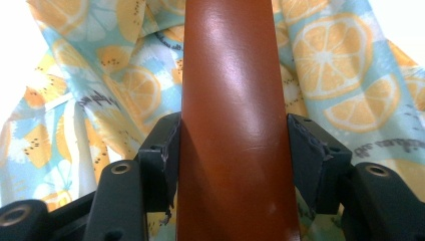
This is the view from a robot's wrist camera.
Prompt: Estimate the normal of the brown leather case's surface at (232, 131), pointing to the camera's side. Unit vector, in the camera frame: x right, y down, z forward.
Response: (-0.01, -0.29, -0.96)

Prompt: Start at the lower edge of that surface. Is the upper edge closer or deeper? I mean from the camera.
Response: deeper

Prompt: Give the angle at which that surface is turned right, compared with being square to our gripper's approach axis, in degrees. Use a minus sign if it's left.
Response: -1

